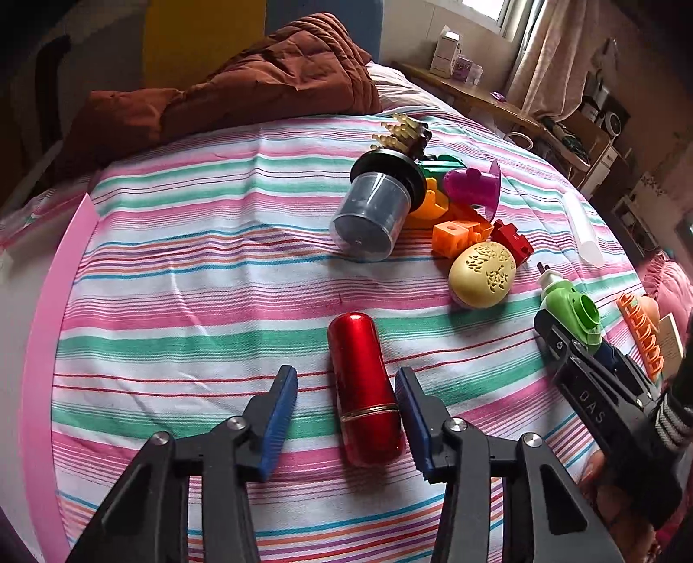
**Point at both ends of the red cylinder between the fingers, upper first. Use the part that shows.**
(348, 313) and (377, 465)

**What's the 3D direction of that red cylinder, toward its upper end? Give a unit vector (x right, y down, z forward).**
[-0.16, -0.78, 0.61]

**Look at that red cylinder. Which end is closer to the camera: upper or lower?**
Lower

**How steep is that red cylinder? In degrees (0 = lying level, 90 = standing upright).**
4 degrees

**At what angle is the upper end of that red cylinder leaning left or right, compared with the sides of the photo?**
Left by 11 degrees

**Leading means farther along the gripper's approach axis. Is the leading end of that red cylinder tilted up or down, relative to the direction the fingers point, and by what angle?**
Up by 41 degrees

